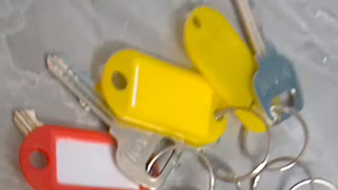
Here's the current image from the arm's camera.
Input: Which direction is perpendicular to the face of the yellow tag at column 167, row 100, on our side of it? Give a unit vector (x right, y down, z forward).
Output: (0.50, -0.23, -0.84)
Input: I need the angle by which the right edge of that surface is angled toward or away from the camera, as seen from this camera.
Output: Away from the camera by 31 degrees
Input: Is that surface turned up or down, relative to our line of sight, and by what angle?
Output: Up by 15 degrees
